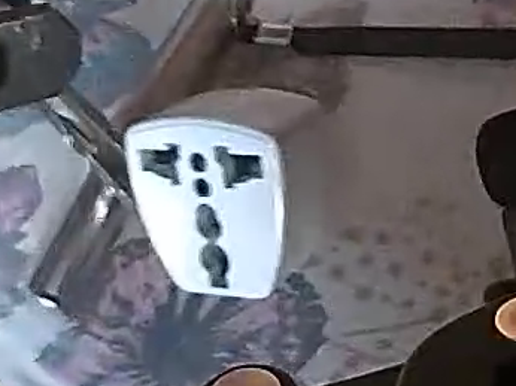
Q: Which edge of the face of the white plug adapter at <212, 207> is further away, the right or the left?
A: left
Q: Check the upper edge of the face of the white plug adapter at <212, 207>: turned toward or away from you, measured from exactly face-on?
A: toward
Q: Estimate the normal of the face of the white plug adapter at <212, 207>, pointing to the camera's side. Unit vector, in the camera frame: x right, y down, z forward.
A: (-0.39, 0.28, -0.88)
